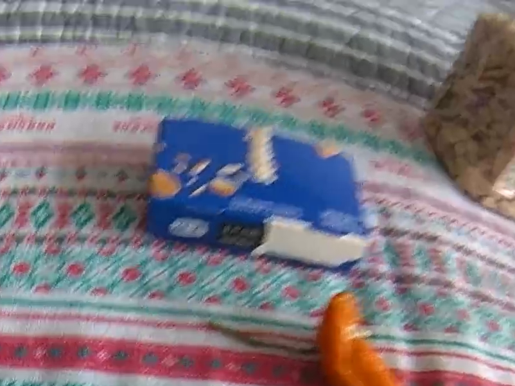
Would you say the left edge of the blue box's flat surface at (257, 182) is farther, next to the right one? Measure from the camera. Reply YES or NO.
NO

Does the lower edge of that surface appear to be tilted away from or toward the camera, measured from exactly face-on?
Toward

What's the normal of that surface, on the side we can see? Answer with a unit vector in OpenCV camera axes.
(0.25, -0.68, -0.69)

